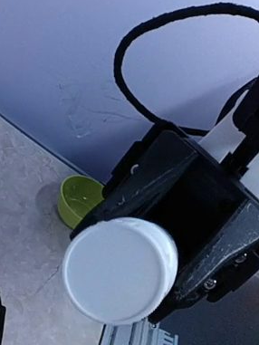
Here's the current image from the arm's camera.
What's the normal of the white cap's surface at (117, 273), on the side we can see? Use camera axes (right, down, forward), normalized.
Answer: x=-0.19, y=-0.18, z=-0.96
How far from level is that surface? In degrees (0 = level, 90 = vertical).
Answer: 62 degrees.
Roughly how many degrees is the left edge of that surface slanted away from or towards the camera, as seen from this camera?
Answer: Away by 13 degrees.
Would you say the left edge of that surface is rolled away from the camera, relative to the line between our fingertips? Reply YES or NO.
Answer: YES
